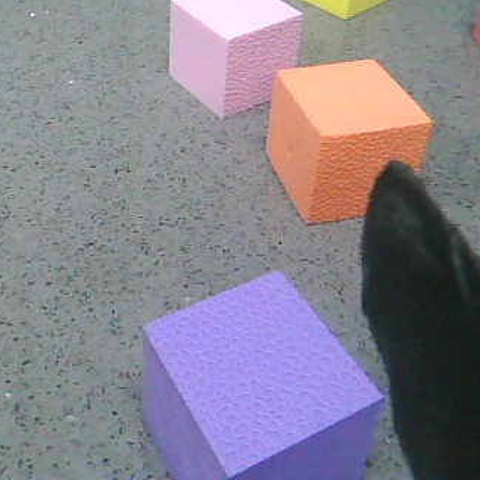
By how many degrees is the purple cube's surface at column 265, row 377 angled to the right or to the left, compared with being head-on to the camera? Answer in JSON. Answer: {"direction": "right", "degrees": 8}
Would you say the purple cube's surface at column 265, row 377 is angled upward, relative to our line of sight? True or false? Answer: true
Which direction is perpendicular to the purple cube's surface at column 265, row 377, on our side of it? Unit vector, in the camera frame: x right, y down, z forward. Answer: x=0.08, y=-0.69, z=-0.72
